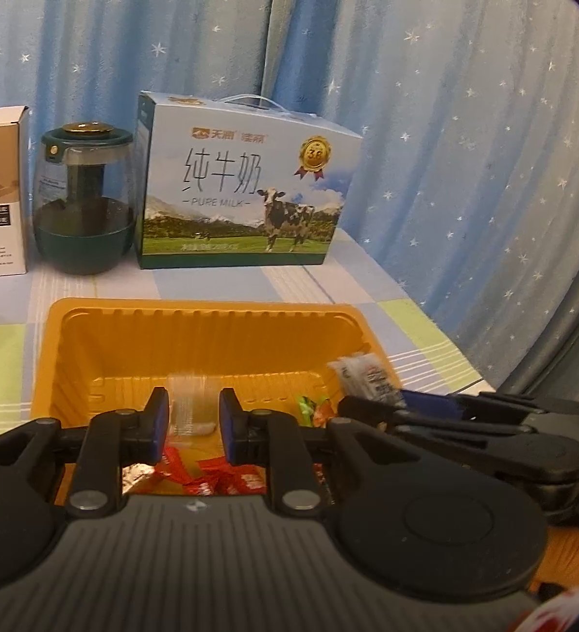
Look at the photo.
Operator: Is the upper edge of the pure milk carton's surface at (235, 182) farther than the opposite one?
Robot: Nope
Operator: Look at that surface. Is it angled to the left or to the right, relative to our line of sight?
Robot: Right
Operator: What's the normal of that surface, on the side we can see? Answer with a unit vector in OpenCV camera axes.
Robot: x=0.45, y=0.62, z=-0.64
